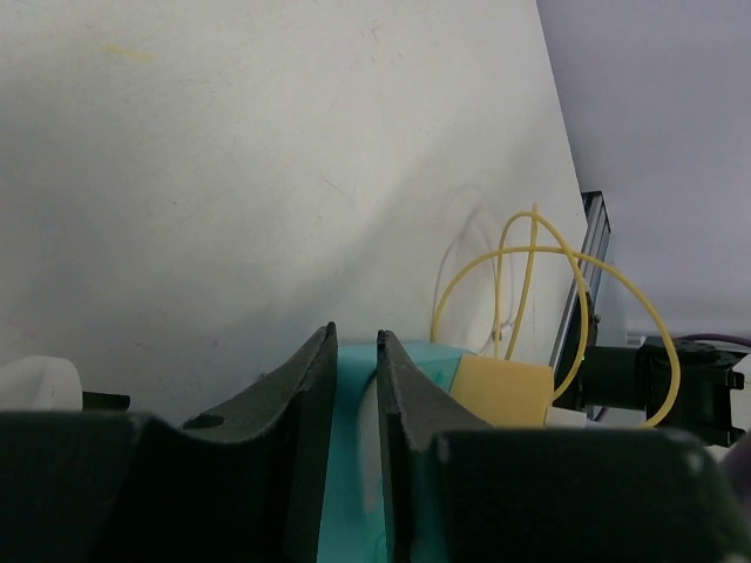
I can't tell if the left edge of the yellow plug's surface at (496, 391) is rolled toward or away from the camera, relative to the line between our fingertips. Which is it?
Away from the camera

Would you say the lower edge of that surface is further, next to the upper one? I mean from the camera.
No

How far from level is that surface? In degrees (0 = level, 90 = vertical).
76°

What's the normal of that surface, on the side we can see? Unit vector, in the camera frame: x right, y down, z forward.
[-0.31, -0.54, -0.78]

